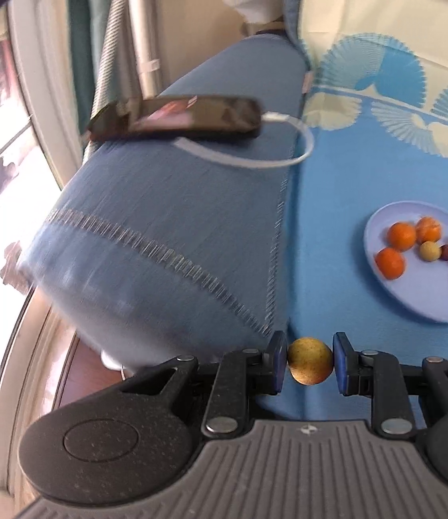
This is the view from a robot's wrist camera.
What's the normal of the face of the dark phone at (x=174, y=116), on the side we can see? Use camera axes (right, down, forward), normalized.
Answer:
[0.00, -0.59, -0.81]
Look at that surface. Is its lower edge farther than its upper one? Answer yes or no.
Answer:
no
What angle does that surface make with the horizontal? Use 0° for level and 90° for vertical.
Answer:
7 degrees
